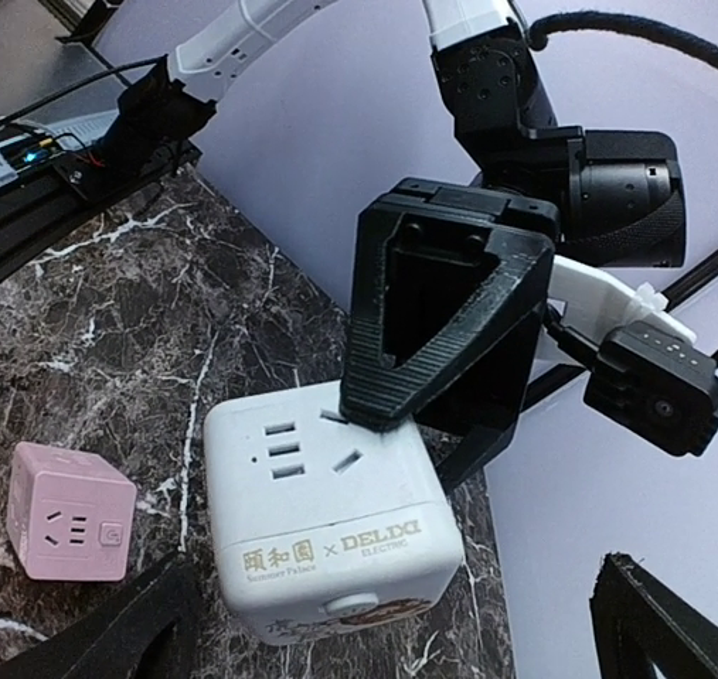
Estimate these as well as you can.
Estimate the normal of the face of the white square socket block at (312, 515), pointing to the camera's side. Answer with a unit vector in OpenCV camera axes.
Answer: x=-0.03, y=-0.68, z=-0.73
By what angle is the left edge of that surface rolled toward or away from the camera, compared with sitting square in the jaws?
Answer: 2 degrees toward
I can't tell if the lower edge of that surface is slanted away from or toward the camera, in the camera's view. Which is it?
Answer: toward
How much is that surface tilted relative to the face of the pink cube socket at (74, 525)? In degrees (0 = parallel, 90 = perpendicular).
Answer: 65 degrees
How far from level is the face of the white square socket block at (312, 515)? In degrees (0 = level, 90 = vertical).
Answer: 49 degrees
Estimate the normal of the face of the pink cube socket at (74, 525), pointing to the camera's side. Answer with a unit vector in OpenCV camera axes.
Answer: x=0.75, y=0.06, z=-0.66
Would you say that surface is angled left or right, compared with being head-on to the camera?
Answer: right
